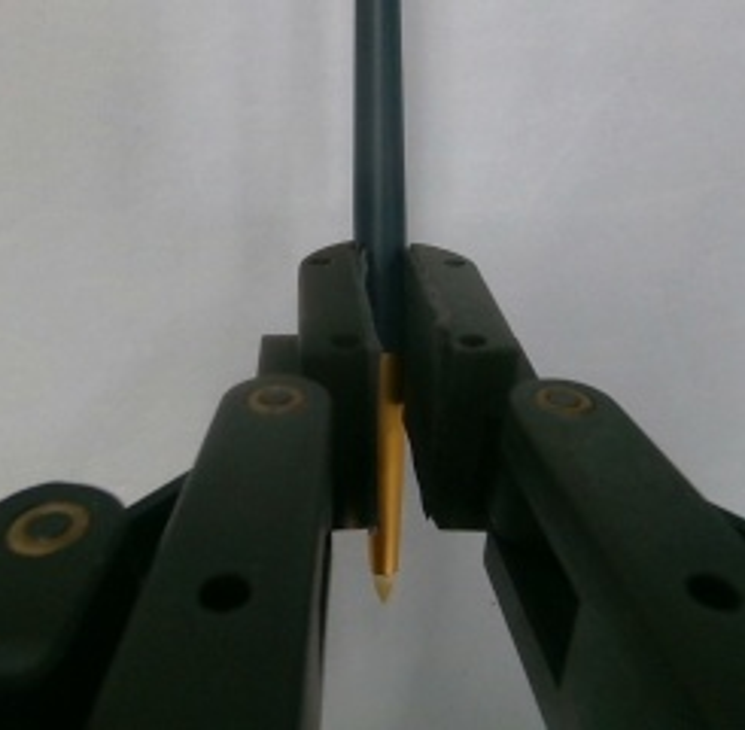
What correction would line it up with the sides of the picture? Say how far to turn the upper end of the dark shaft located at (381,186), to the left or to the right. turn it to the right by 2 deg
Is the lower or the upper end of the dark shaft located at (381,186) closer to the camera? the lower end
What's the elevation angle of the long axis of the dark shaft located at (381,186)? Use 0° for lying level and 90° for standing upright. 9 deg
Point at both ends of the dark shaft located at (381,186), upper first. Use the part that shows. (375,0) and (387,351)
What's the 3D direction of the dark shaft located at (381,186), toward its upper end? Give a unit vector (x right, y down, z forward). (-0.03, -0.99, 0.14)
